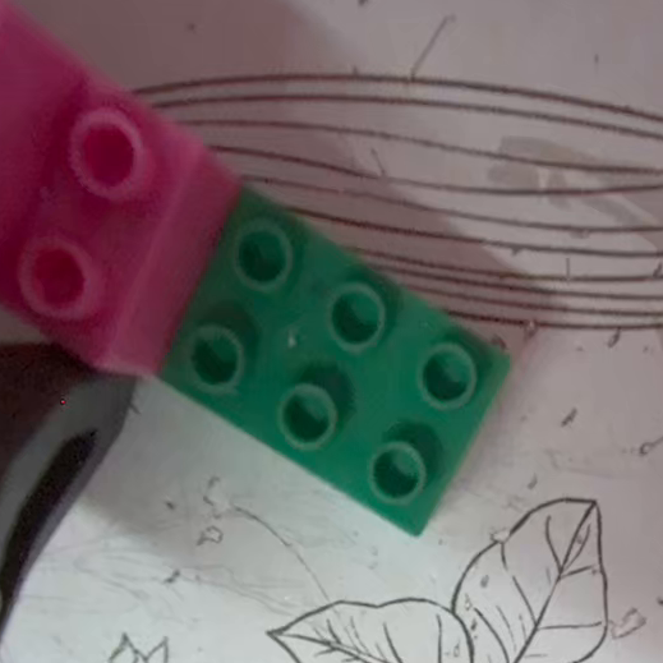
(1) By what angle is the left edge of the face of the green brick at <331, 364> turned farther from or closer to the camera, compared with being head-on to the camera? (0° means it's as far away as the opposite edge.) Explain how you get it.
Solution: Normal (right, down, forward): x=-0.13, y=-0.05, z=-0.99
Result: 7° farther from the camera.
